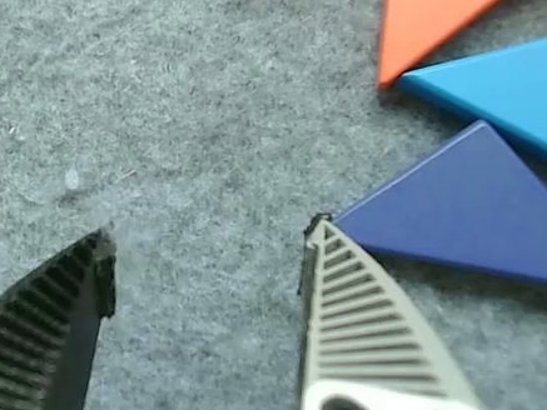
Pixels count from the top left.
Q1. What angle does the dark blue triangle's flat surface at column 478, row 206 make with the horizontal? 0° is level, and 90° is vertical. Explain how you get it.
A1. Normal (right, down, forward): x=0.01, y=-0.08, z=-1.00
Up: x=-0.04, y=-0.08, z=-1.00
Result: 2°

